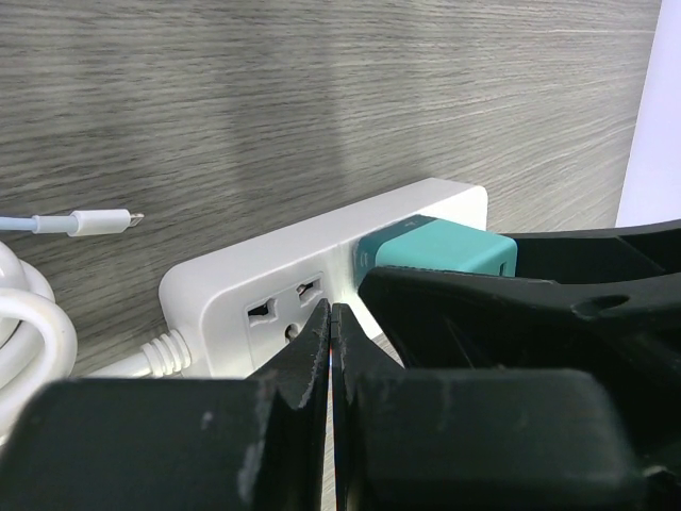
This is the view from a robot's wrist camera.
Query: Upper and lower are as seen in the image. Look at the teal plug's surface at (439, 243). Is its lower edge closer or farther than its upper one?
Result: Closer
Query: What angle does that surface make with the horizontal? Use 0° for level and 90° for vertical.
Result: 86 degrees
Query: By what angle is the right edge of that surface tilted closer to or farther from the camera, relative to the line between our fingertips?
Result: Closer to the camera by 3 degrees
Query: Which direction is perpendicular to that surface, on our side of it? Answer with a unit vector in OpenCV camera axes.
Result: [-0.05, -0.88, -0.46]
